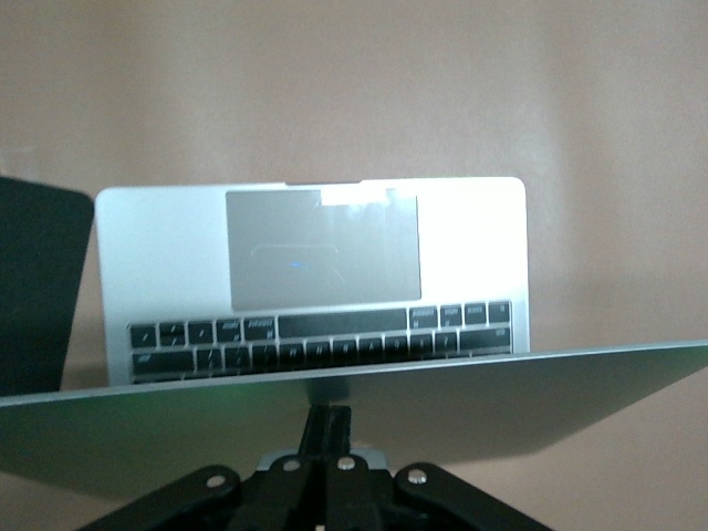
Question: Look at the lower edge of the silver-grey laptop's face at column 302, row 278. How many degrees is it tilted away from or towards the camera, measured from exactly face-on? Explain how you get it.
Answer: Normal (right, down, forward): x=0.13, y=0.00, z=-0.99
Result: 2 deg away

